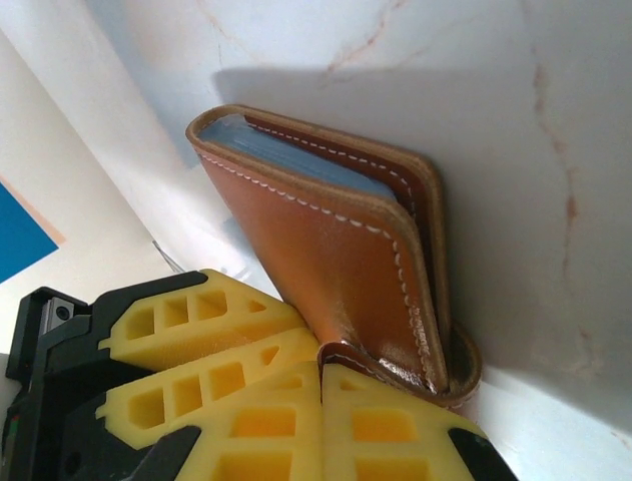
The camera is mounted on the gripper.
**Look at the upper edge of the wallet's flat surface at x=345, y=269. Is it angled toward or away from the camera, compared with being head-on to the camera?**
Toward the camera.

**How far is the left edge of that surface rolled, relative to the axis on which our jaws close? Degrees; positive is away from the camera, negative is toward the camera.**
44

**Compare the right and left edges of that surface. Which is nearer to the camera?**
The right edge.

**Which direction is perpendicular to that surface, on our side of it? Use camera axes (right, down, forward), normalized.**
[-0.71, 0.57, -0.41]

